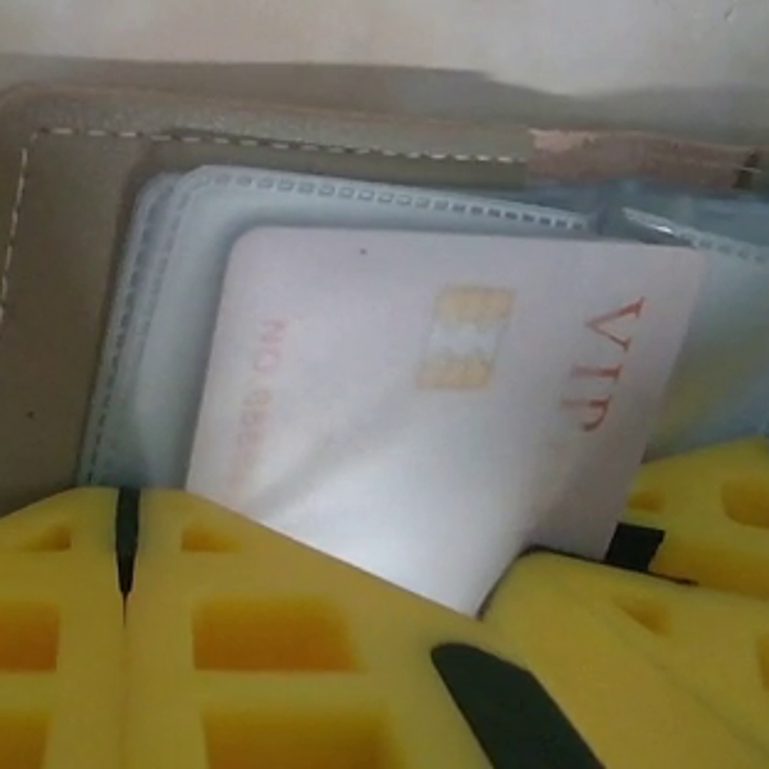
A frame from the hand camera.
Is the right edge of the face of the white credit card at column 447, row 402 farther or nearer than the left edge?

Farther

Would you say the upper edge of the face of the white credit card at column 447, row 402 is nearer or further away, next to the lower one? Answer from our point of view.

Nearer

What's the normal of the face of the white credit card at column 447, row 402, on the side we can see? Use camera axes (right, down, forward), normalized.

[0.45, 0.48, -0.75]

